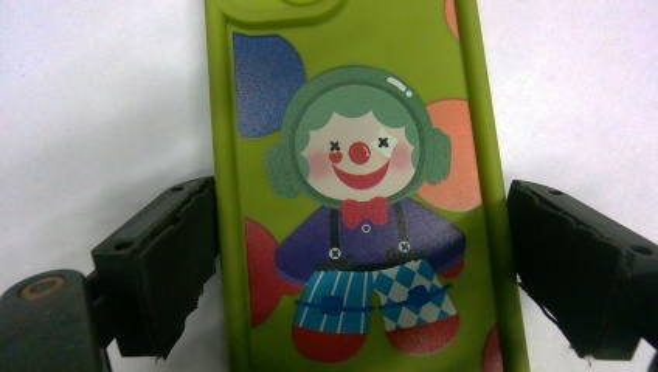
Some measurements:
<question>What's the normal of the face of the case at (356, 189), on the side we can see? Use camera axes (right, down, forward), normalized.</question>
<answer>[-0.01, -0.09, -1.00]</answer>
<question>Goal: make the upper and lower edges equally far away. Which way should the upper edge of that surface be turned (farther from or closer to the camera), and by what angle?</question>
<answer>Turn it 5° closer to the camera</answer>
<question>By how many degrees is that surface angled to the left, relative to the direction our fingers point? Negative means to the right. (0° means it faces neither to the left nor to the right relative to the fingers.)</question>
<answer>1</answer>
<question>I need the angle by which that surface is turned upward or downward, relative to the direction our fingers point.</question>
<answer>23° upward</answer>
